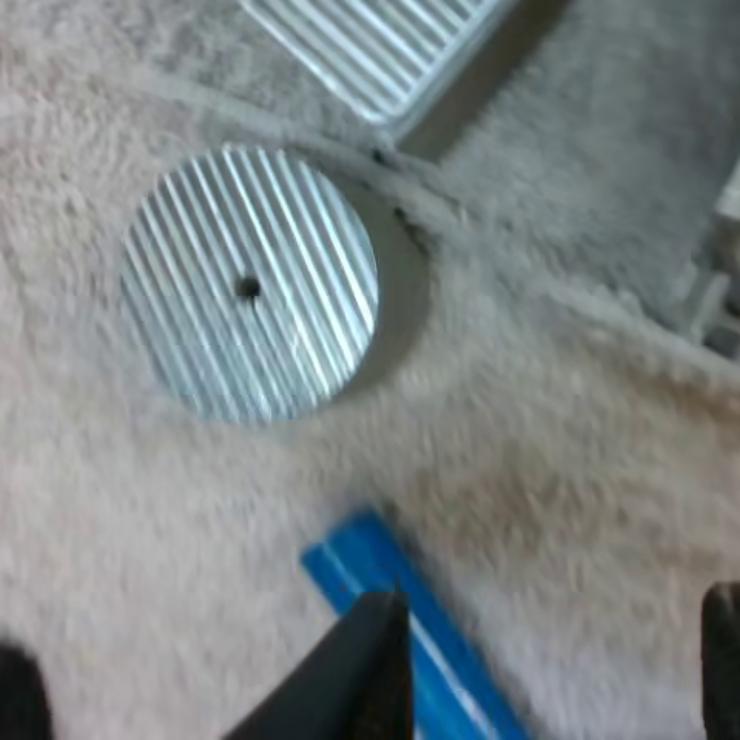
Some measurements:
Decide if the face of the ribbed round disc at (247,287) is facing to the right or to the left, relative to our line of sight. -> left
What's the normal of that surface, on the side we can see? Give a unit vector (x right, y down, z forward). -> x=-0.34, y=0.12, z=-0.93
